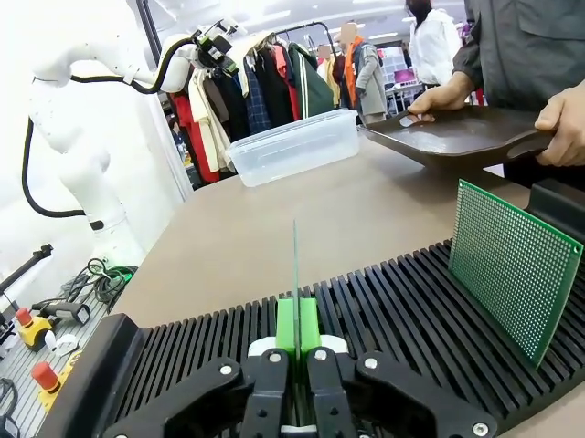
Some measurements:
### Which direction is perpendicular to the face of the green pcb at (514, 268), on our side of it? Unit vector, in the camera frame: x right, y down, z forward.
(-0.99, 0.09, -0.06)

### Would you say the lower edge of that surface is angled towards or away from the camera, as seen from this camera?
away from the camera

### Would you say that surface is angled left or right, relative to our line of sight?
left

